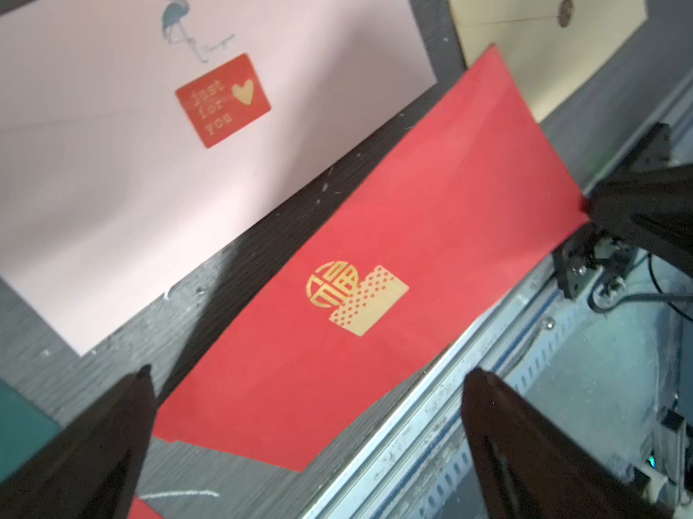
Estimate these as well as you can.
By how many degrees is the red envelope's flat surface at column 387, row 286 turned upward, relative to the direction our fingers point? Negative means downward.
0
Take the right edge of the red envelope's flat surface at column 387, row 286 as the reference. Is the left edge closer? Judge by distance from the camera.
Yes.
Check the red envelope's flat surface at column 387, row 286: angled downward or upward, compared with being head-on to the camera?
Down.
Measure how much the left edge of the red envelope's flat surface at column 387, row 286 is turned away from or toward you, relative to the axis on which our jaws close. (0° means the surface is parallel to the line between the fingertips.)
14 degrees toward.
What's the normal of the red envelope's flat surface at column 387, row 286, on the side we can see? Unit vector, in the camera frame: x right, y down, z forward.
x=0.35, y=0.56, z=-0.75
